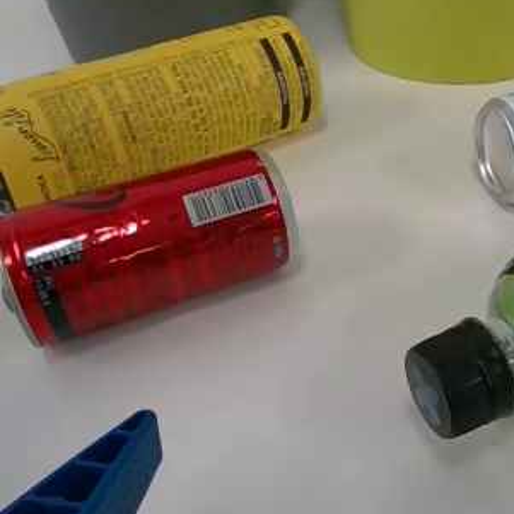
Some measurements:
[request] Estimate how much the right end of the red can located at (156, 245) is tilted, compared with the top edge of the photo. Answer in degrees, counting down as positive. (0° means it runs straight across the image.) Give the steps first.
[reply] Ends: right (291, 201); left (3, 295)
Result: -18
